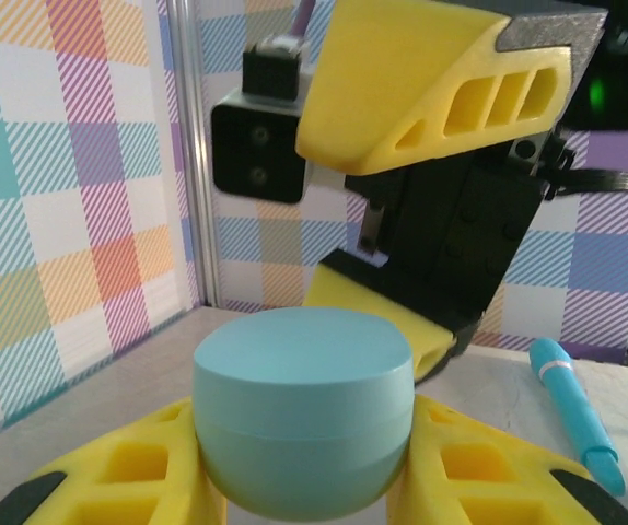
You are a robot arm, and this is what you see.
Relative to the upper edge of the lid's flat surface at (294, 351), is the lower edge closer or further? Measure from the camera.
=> closer
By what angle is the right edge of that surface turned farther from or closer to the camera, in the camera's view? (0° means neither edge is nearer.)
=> closer by 3 deg
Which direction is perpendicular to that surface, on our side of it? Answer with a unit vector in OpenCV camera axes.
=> [-0.01, -0.98, -0.17]
